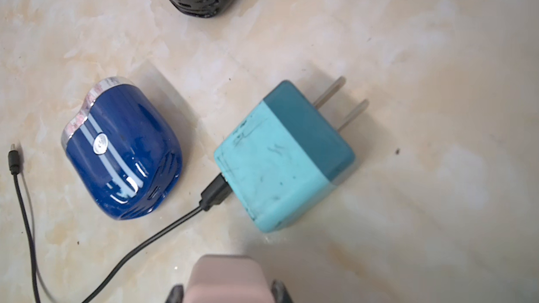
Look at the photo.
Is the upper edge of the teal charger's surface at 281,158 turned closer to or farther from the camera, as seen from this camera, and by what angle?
Farther by 8 deg
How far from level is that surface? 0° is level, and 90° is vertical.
2 deg
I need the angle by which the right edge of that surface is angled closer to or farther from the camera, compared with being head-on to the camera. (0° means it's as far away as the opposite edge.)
Closer by 18 deg
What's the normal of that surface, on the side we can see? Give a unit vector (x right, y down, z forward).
x=-0.35, y=-0.15, z=-0.93
